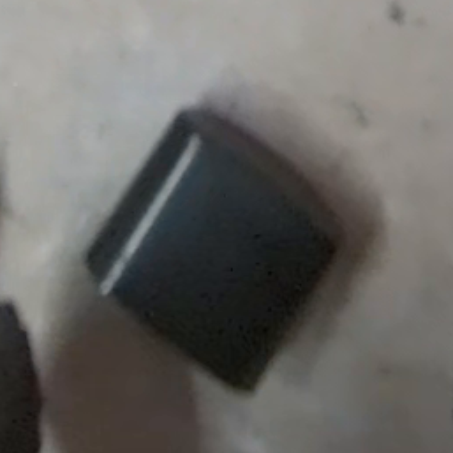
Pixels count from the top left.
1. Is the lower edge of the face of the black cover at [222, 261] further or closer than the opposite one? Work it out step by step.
Normal (right, down, forward): (-0.04, 0.33, -0.94)
Result: Further.
